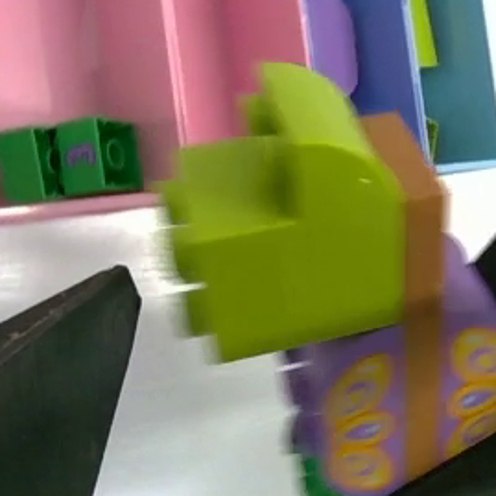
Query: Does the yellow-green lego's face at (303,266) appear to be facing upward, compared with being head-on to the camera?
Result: no
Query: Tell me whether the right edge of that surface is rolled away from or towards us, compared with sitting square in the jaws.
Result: away from us
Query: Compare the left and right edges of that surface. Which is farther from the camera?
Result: the right edge
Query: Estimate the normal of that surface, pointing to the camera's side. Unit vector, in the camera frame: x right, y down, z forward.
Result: x=0.13, y=0.57, z=-0.81
